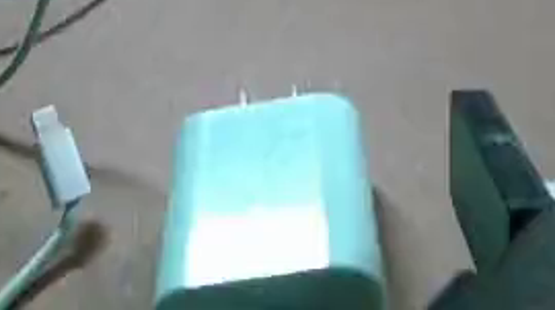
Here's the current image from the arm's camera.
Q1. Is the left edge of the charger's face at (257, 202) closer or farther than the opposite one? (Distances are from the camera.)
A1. Farther.

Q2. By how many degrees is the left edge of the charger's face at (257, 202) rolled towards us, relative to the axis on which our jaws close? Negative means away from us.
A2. -11

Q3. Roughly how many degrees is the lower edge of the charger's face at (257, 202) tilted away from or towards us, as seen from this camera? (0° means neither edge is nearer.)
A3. Towards us by 37°.

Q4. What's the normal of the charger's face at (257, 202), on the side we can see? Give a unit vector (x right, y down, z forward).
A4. (-0.19, -0.63, -0.75)

